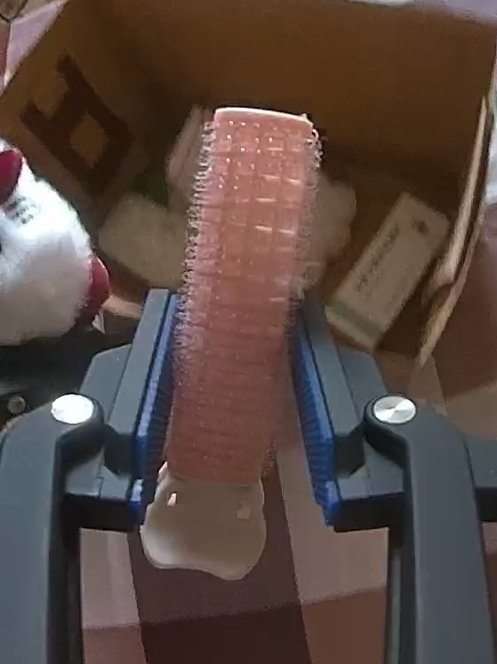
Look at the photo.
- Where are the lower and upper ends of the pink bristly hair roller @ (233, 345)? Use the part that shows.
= (199, 576) and (263, 109)
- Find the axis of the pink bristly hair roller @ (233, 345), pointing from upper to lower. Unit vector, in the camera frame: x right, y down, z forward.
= [-0.13, 0.97, 0.18]
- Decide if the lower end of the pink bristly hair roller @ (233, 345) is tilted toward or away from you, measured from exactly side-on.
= away from me
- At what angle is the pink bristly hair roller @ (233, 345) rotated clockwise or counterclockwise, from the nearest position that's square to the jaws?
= 8° clockwise
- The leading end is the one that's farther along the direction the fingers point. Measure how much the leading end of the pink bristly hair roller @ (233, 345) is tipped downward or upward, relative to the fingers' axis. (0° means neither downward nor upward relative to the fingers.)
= 68° upward
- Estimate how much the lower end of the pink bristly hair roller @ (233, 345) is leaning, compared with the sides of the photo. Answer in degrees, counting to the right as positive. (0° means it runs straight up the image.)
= -8
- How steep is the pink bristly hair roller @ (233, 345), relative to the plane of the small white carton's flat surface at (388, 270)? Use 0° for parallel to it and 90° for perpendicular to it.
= 19°
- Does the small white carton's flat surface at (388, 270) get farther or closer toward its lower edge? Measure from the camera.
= closer
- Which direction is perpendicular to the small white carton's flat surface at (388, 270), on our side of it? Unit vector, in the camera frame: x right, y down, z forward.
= [-0.26, -0.19, -0.95]
